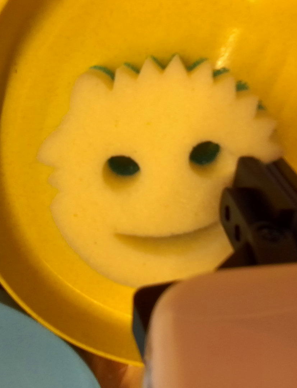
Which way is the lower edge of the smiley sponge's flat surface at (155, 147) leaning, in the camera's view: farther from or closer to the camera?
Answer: Farther.
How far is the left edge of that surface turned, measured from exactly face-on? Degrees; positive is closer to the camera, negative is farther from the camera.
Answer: 1
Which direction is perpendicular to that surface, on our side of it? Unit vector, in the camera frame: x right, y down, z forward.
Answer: (0.00, 0.34, -0.94)
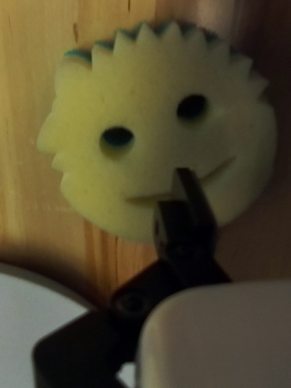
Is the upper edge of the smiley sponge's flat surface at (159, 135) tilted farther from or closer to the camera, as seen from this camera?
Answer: Closer.
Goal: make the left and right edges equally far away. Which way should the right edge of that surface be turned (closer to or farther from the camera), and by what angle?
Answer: Turn it closer to the camera by 8°.
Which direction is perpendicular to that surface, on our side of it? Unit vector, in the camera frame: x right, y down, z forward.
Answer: (0.10, 0.44, -0.89)
